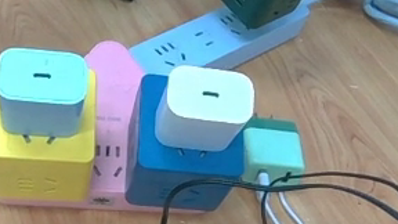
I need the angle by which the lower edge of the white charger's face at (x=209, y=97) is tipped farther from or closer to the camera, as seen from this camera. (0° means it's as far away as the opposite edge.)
Closer by 26°
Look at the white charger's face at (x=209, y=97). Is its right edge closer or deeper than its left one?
Deeper
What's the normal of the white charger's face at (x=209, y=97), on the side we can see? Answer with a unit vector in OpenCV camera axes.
x=0.23, y=-0.40, z=-0.89
